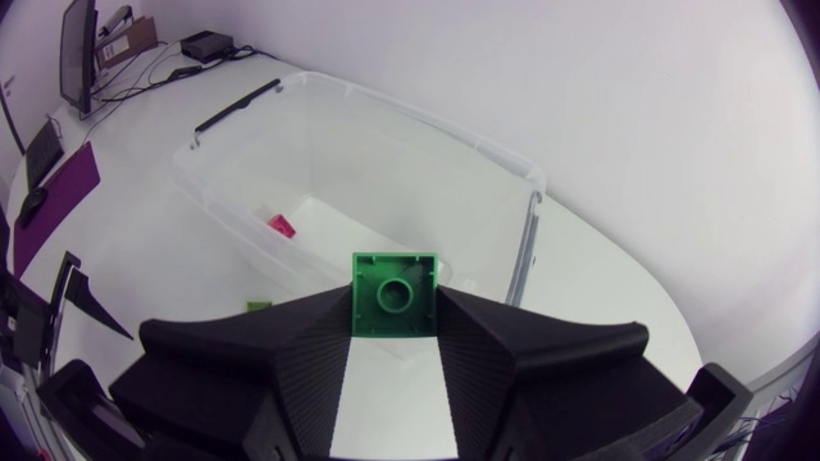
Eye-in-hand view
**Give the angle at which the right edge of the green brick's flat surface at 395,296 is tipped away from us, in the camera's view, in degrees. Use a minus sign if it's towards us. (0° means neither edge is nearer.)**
2

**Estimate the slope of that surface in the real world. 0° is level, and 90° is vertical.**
26 deg

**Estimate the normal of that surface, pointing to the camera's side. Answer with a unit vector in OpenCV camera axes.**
(0.08, -0.19, -0.98)

